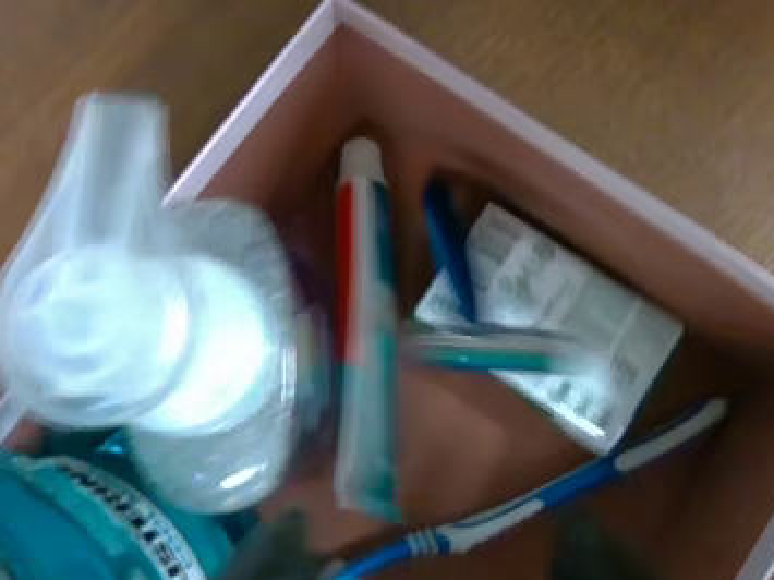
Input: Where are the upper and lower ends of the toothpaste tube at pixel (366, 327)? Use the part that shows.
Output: (362, 138) and (371, 521)
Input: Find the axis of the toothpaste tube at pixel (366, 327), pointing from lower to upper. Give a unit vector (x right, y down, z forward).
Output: x=-0.03, y=-0.93, z=0.36
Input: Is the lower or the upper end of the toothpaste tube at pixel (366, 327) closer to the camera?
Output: the lower end
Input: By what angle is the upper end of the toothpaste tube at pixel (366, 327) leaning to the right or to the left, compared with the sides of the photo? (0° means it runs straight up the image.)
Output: to the left by 1°
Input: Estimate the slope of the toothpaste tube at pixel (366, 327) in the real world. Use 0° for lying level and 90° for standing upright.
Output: 11°
